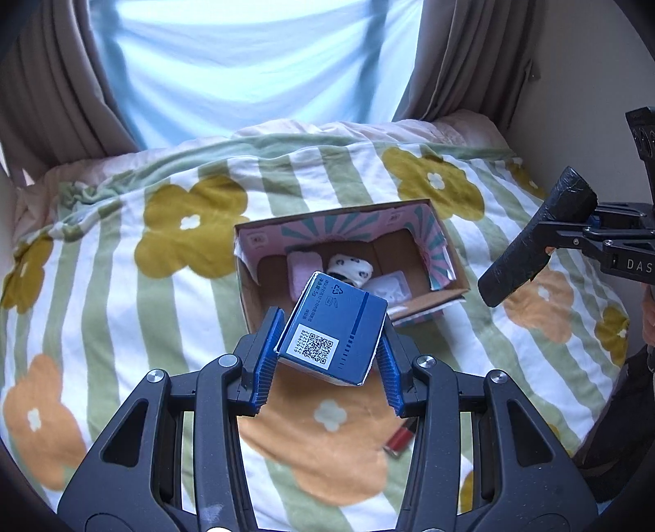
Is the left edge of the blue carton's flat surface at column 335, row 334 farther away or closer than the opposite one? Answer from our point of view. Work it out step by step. Normal (right, down, forward): (0.15, -0.45, -0.88)
Result: Closer.
